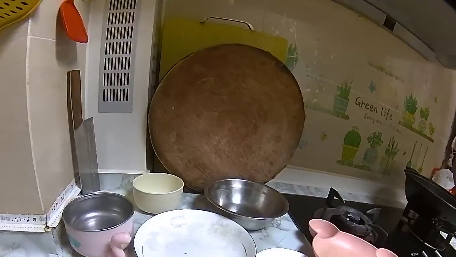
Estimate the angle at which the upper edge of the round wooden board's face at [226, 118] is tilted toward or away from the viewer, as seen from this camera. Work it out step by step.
Normal (right, down, forward): [0.27, 0.27, -0.92]
Result: Toward the viewer by 14 degrees.
